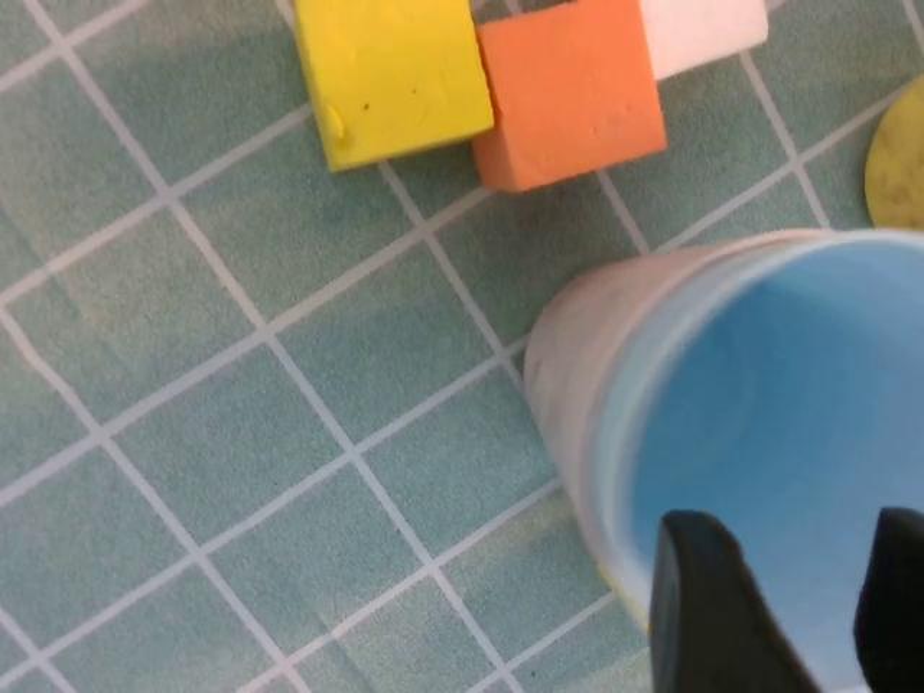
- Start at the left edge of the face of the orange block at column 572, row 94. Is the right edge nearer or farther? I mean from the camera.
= Farther
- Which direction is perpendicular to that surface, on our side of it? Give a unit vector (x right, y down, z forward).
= x=0.10, y=0.14, z=-0.99
